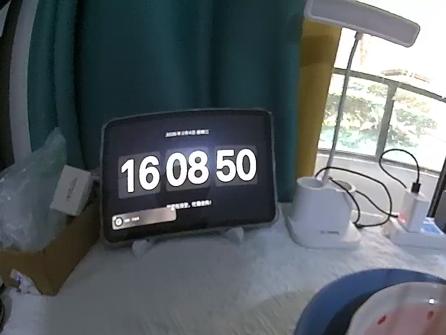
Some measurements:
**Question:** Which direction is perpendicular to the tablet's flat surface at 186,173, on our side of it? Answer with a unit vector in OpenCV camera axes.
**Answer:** x=0.13, y=-0.23, z=-0.96

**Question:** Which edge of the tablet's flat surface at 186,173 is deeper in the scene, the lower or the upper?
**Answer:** upper

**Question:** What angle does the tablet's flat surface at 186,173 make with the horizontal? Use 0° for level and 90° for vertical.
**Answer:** 60°

